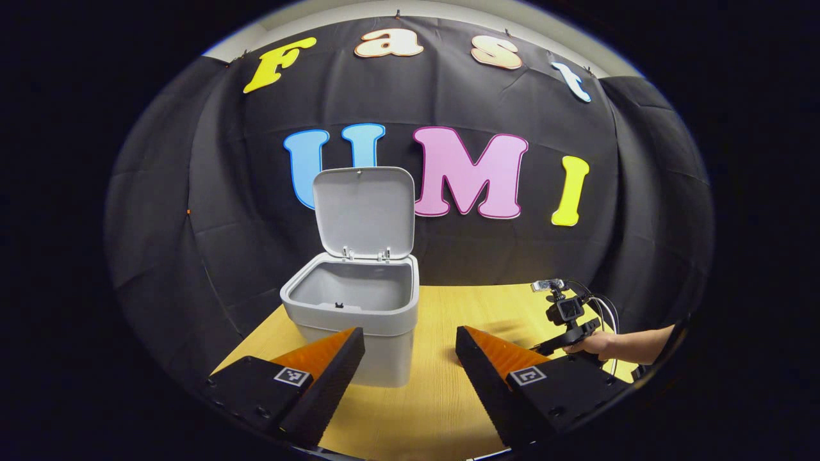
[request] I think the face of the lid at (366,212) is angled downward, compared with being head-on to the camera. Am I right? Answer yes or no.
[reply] yes
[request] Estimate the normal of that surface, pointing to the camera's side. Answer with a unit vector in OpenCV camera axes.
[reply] x=-0.01, y=0.38, z=-0.93
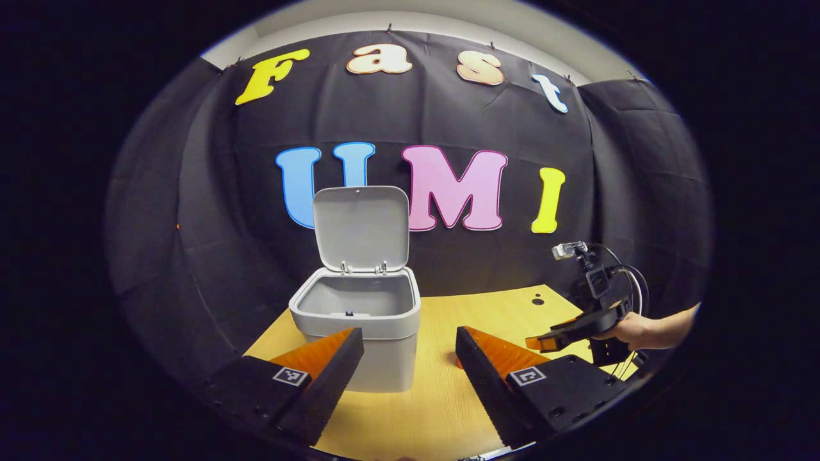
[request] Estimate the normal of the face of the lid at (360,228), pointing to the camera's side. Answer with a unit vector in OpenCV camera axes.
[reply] x=0.10, y=0.30, z=-0.95
